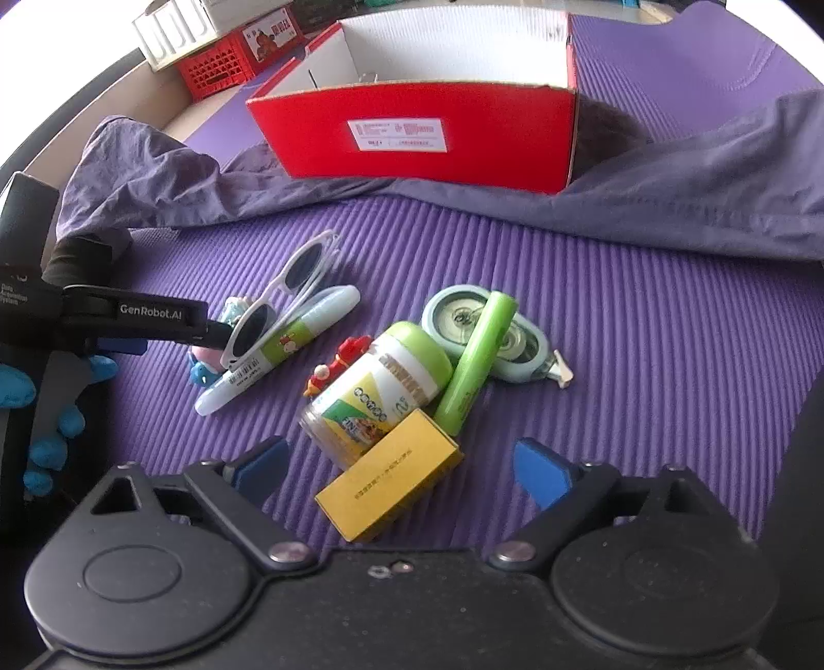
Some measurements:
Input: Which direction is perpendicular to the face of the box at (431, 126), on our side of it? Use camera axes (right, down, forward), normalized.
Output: (-0.30, 0.89, -0.33)
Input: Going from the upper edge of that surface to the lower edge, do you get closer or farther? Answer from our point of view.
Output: farther
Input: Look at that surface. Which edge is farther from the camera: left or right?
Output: the left edge
